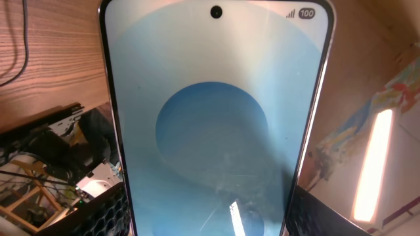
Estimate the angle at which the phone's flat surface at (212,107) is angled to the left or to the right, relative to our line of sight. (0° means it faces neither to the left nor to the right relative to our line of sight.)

Left by 1°.

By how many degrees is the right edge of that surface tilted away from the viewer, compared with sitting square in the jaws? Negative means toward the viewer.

-1

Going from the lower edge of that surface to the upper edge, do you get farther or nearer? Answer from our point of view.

Nearer.

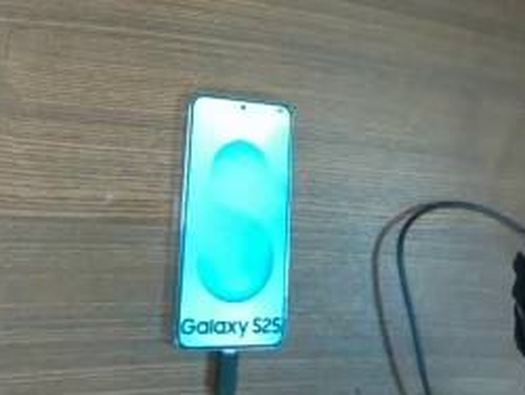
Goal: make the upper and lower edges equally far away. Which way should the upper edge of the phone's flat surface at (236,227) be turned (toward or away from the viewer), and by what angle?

Turn it away from the viewer by 3°.

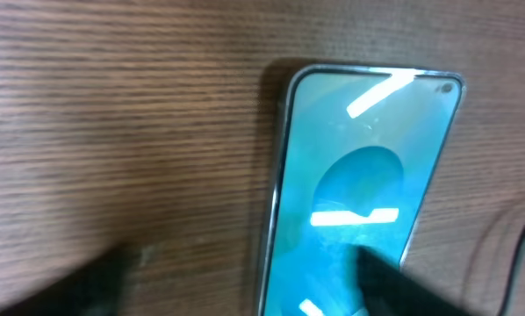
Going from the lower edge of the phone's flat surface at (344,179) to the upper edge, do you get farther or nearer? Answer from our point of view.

Nearer.

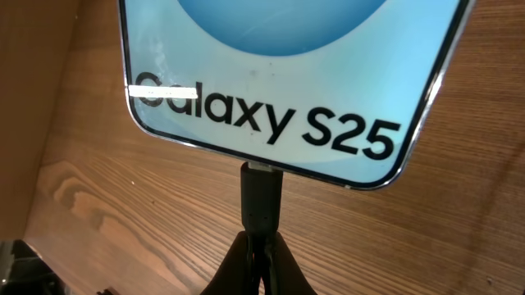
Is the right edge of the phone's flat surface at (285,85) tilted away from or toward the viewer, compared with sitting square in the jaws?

Toward.

